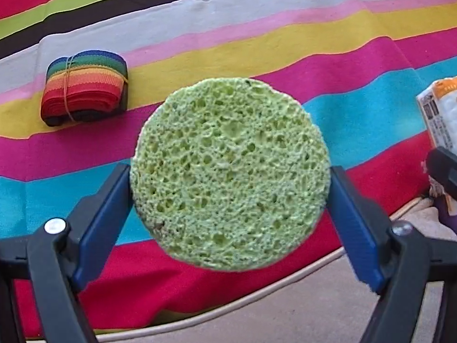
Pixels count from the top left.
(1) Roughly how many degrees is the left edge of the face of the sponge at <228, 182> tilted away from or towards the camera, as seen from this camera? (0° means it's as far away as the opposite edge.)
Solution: away from the camera by 1 degree
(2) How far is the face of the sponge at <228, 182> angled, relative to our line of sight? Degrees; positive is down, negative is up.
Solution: -5
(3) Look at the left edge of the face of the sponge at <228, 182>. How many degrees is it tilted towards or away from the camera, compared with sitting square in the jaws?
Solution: away from the camera by 1 degree
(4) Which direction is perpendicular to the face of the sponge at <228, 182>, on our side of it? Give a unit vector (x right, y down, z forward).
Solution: (-0.01, -0.12, -0.99)
